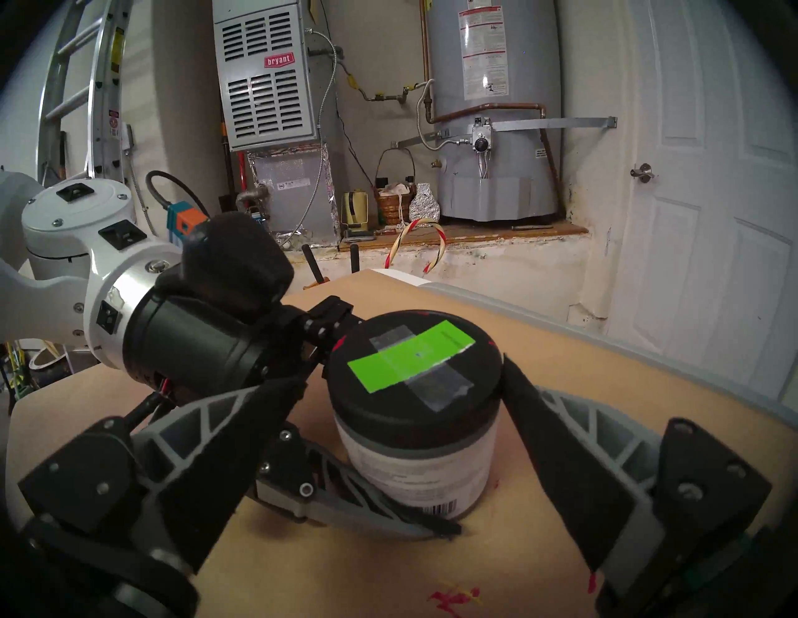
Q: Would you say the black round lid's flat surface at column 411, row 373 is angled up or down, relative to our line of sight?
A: up
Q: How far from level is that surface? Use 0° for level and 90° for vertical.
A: 8 deg
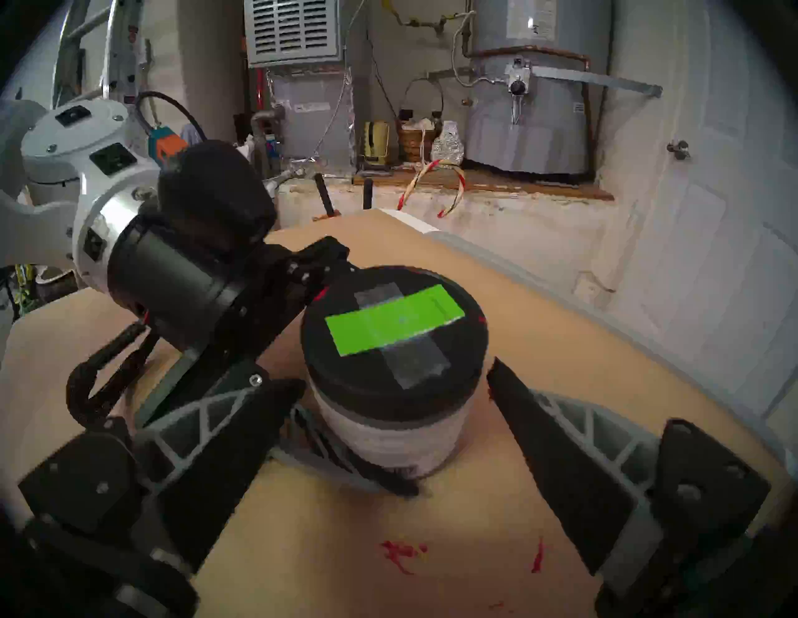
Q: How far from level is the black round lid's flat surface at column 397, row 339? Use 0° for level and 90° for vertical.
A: 8 deg
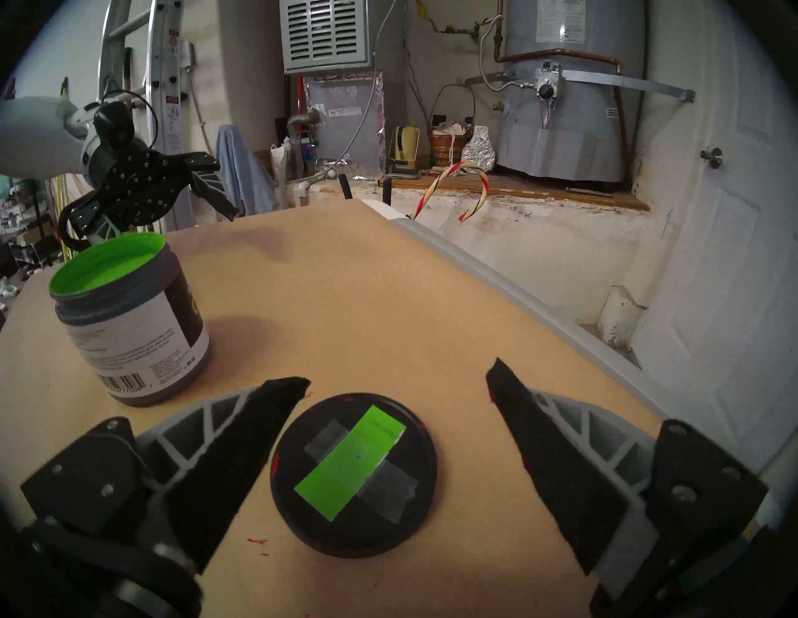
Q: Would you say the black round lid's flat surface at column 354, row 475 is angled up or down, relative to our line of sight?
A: up
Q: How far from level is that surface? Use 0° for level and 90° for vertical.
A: 2 deg
